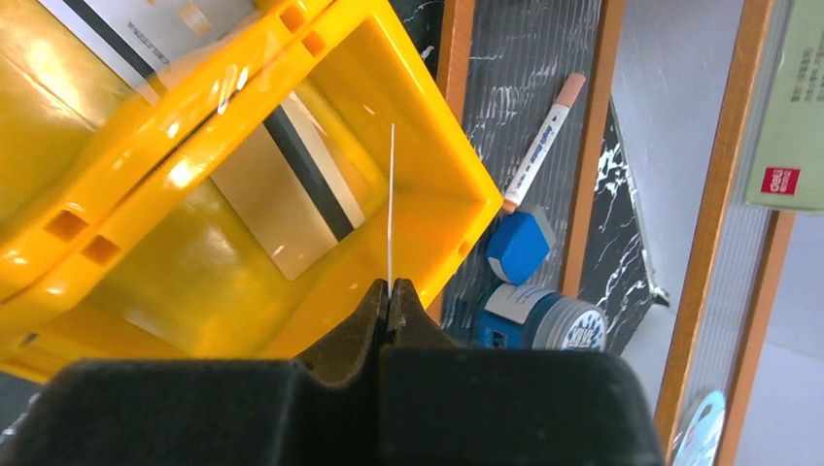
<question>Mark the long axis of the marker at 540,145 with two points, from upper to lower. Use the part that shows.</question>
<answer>578,73 and 506,211</answer>
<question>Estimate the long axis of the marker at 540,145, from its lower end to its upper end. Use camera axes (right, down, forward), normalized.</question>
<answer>x=0.49, y=-0.85, z=0.19</answer>
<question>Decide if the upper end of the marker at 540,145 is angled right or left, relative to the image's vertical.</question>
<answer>right</answer>
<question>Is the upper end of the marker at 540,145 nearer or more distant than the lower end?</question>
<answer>more distant</answer>
